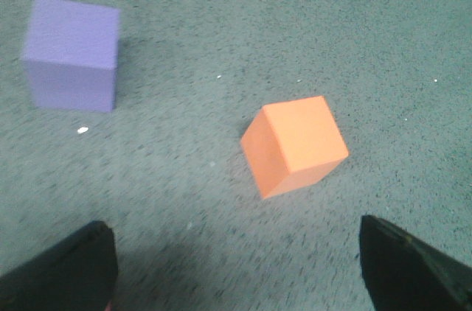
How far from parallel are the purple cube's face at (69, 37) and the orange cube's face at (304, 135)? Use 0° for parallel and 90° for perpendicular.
1 degree.
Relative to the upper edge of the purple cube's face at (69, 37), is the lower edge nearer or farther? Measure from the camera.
Nearer.
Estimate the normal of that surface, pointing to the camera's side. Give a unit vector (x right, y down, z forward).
x=0.29, y=-0.44, z=-0.85
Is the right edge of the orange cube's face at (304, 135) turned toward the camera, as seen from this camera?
No.
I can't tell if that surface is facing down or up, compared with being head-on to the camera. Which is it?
Up.
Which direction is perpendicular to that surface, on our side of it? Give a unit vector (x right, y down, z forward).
x=0.30, y=-0.43, z=-0.85
